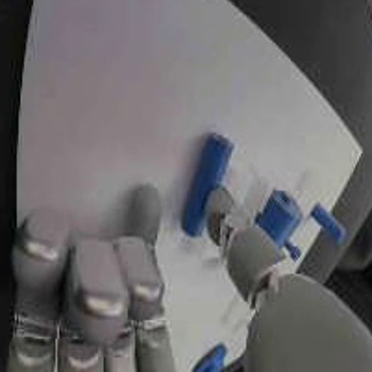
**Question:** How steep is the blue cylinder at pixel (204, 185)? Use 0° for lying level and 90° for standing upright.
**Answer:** 3 deg

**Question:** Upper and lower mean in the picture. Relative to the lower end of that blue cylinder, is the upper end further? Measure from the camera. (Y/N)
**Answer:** N

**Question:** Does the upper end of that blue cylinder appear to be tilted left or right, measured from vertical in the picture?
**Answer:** right

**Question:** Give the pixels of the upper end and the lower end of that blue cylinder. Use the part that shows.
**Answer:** (222, 136) and (186, 232)

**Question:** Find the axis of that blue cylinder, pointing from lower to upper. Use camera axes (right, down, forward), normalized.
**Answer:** x=0.35, y=-0.84, z=-0.42

